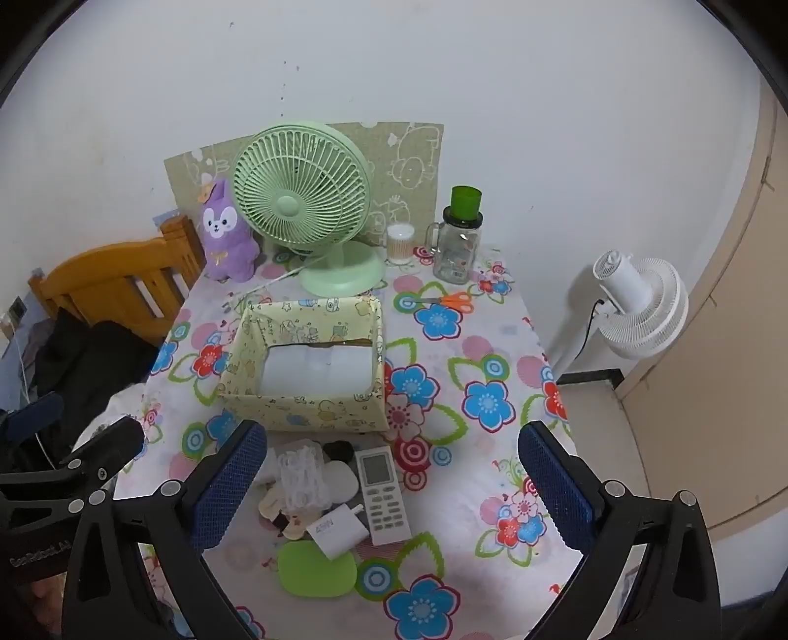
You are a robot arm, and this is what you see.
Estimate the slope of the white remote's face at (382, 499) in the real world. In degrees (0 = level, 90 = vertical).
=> 1°
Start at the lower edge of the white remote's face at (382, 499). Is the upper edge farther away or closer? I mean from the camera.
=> Farther away
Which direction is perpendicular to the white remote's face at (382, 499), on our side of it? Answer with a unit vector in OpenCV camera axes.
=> [0.01, -0.69, -0.72]
